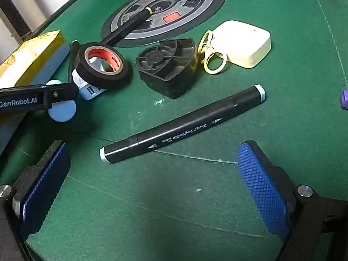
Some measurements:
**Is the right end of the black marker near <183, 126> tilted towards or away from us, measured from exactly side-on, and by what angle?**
2 degrees towards.

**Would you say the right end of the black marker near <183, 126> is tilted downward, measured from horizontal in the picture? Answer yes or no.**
No.

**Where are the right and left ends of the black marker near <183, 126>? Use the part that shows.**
<264, 91> and <100, 157>

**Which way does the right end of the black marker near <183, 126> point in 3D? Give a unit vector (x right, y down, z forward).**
(0.93, -0.37, -0.07)

